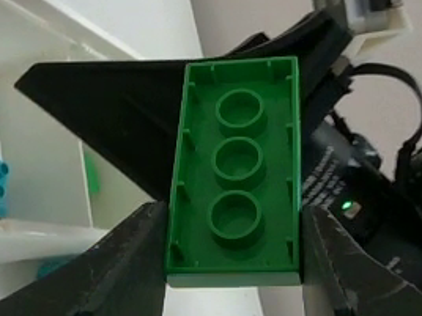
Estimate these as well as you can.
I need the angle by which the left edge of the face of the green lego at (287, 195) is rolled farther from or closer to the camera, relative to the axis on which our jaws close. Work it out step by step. Normal (right, down, forward): [-0.14, -0.57, -0.81]
Line between the fingertips: [1.00, -0.01, -0.10]
Result: 3° farther from the camera
